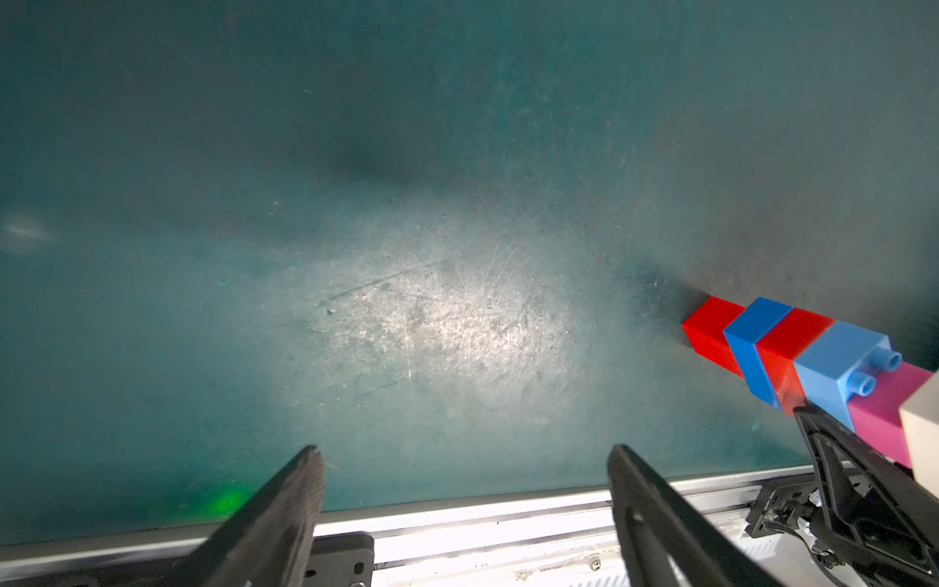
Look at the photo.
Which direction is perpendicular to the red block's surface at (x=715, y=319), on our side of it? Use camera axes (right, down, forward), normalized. x=-0.65, y=-0.67, z=-0.37
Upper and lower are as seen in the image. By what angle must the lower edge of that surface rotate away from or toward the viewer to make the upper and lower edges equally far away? Turn it 41 degrees away from the viewer.
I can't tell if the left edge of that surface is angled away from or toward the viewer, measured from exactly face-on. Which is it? Away from the viewer.
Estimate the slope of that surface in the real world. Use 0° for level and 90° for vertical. 86 degrees.
